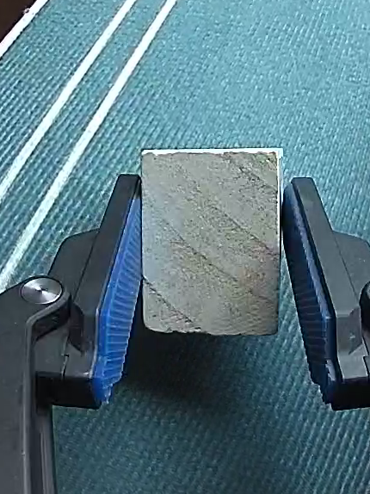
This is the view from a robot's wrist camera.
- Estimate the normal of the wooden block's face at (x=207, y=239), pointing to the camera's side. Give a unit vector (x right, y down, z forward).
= (-0.18, 0.09, -0.98)
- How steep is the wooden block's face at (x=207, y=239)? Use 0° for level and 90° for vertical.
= 30°
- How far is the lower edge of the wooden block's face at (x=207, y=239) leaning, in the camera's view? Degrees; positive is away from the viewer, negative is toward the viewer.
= 4
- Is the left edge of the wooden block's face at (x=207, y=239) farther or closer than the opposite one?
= Farther
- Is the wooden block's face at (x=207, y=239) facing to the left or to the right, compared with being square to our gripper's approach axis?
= Left
